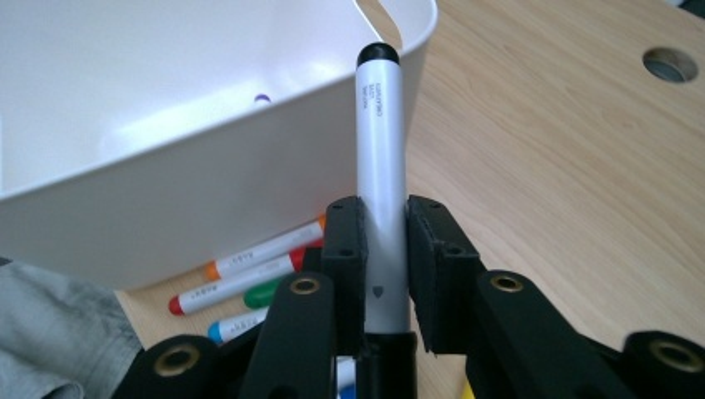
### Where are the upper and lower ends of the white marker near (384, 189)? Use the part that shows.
(379, 43) and (389, 333)

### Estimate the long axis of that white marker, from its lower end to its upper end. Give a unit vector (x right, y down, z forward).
[-0.01, -0.97, 0.24]

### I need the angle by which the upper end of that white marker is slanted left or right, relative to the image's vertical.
2° left

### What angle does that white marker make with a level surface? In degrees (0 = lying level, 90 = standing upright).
12°

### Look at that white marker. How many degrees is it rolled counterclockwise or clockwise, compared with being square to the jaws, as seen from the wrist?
1° counterclockwise

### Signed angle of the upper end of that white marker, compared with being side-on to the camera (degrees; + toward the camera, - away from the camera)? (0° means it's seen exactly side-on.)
-18

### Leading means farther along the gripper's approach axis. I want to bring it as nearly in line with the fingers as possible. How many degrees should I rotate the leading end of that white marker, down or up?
Turn it 58° down

